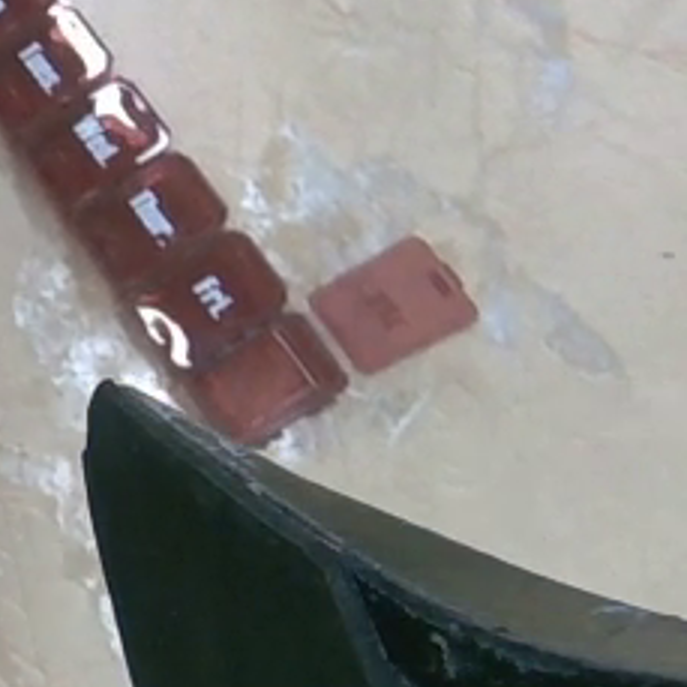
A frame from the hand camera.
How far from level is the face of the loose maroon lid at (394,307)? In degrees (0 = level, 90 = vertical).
49°
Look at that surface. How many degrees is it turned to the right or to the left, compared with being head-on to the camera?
left by 25°
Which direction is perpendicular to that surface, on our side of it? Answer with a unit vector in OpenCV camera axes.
[-0.43, 0.30, -0.85]
